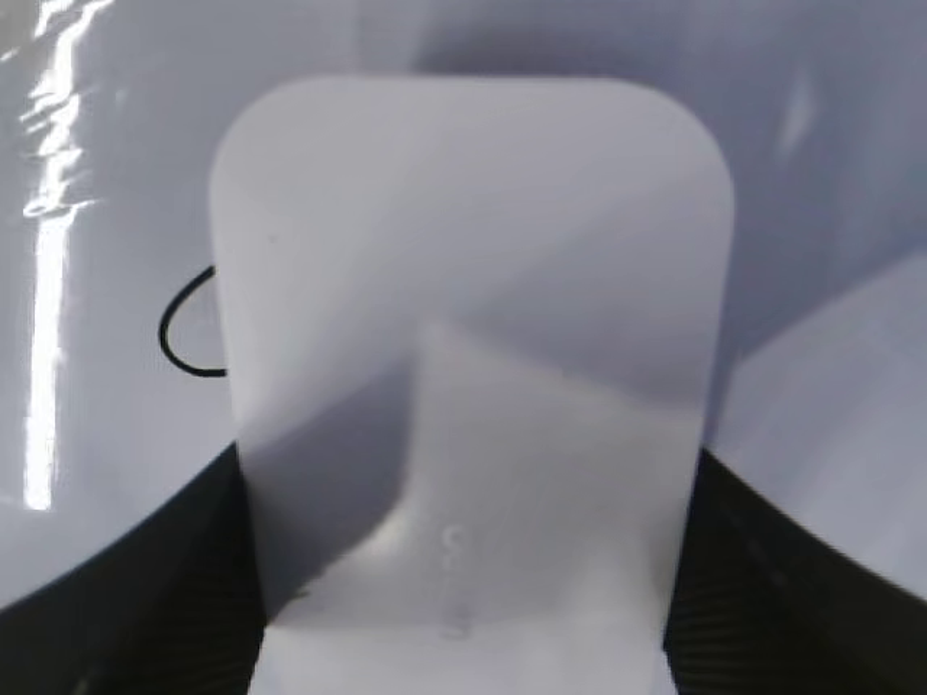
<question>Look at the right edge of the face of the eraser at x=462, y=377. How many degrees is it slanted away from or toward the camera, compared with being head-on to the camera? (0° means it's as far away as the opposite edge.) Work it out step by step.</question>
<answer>Normal (right, down, forward): (-0.02, 0.39, -0.92)
Result: 1° toward.</answer>
